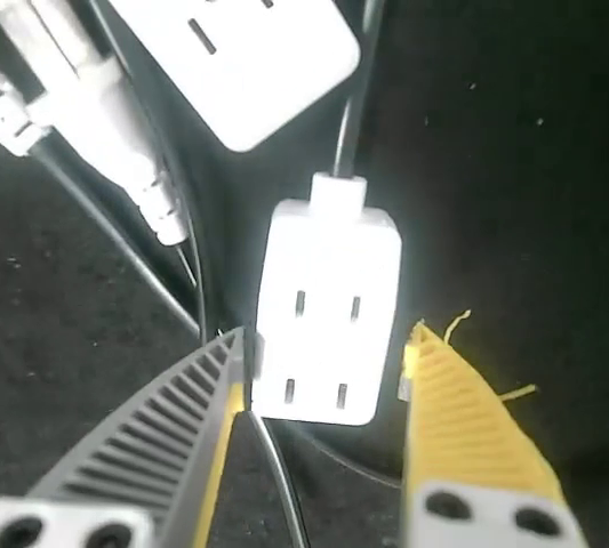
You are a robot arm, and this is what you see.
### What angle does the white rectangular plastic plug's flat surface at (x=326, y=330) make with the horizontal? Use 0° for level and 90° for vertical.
2°

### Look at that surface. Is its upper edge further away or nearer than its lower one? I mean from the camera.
Nearer

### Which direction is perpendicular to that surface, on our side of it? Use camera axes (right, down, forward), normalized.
x=0.00, y=0.38, z=-0.93

